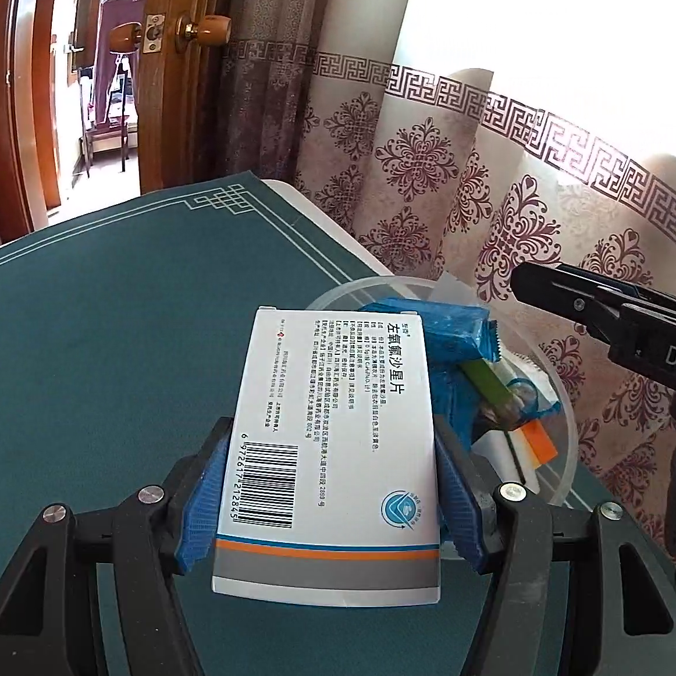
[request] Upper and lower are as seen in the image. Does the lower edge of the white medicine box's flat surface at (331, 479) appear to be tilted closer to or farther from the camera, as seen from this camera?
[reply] closer
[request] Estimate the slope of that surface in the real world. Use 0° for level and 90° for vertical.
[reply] 13°
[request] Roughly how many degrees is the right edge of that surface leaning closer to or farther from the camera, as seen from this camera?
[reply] farther by 1°
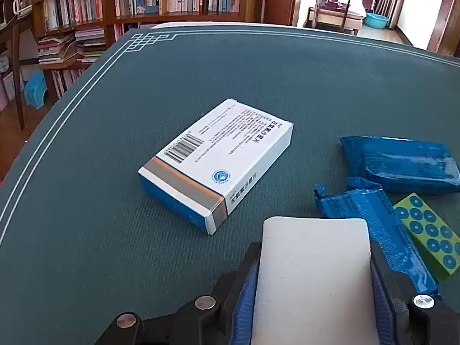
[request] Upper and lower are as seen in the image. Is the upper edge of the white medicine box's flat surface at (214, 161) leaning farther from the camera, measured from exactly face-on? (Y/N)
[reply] Y
